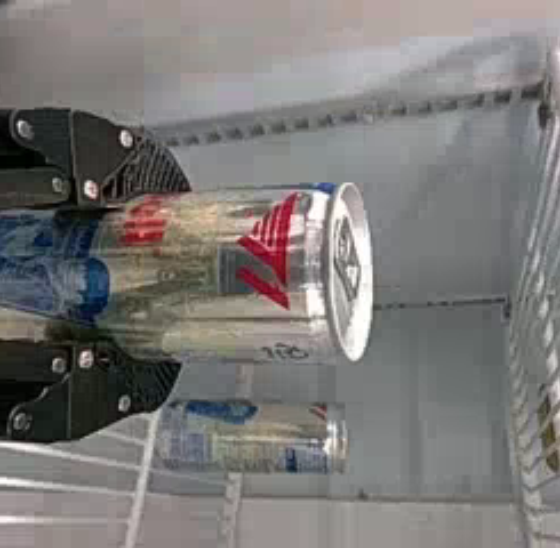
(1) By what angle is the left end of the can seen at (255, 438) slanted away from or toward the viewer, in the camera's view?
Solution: Away by 14°.
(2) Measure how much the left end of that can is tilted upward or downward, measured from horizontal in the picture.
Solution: Up by 1°.
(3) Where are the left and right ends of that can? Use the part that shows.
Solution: (159, 435) and (346, 440)
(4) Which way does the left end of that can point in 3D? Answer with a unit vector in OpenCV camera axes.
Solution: (-0.98, 0.00, 0.20)
